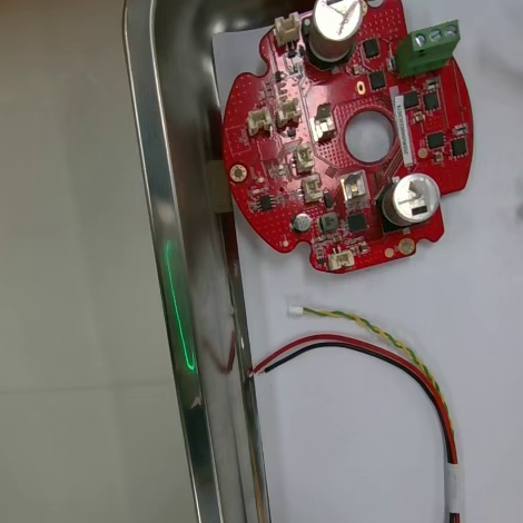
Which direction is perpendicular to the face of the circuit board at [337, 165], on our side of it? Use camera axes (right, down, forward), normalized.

[0.02, -0.03, -1.00]

